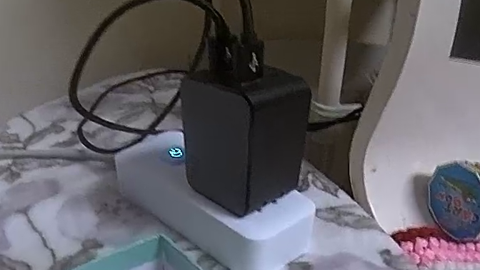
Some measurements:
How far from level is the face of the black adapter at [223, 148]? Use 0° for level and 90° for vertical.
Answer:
89°
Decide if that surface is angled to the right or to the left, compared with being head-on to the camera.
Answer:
To the left
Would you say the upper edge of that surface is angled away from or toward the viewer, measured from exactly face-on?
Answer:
Toward the viewer
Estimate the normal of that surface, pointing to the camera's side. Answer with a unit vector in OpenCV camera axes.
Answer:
(-0.67, 0.33, -0.66)
